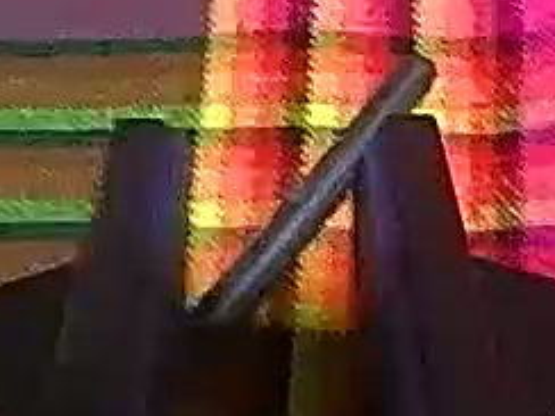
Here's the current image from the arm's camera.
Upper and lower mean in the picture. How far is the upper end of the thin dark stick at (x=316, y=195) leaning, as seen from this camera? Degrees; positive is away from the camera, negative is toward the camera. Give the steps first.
Ends: upper (x=422, y=55); lower (x=208, y=333)
Axis, lower to upper (right, down, forward): (0.60, -0.78, 0.19)
Result: 12
